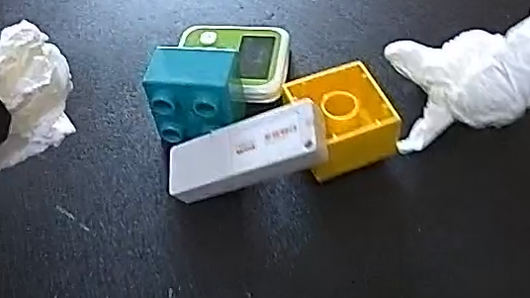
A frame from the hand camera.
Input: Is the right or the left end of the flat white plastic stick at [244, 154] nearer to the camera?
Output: right
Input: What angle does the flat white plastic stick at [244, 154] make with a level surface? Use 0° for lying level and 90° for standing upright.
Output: 23°
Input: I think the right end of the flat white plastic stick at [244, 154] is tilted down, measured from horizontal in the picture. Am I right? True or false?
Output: false
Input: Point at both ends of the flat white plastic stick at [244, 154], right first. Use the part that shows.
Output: [322, 125] and [165, 184]
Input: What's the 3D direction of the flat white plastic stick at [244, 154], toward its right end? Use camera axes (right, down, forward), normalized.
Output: x=0.88, y=-0.33, z=-0.34
